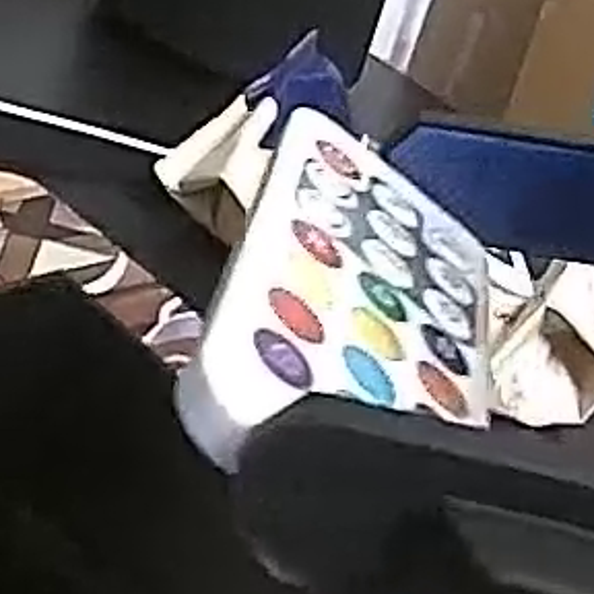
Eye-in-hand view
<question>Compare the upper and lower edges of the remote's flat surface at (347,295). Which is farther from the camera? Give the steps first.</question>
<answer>Normal (right, down, forward): (0.59, -0.68, -0.44)
Result: upper</answer>
